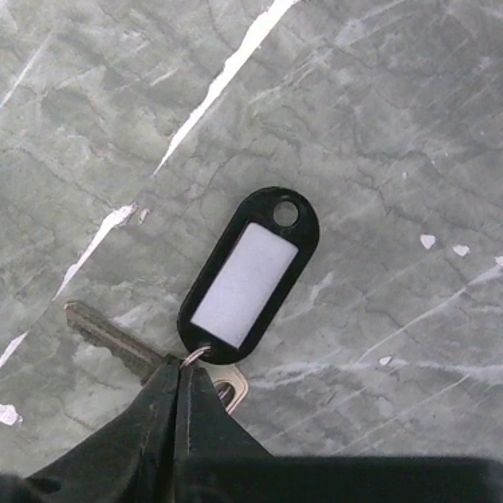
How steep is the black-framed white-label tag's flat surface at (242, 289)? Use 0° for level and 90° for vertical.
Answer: 6°
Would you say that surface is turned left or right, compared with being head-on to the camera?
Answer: Right
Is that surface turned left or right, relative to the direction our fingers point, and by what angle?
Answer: Right by 9°
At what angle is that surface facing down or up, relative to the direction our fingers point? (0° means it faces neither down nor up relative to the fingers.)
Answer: Up by 38°
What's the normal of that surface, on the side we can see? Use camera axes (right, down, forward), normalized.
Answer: (0.19, 0.12, -0.97)
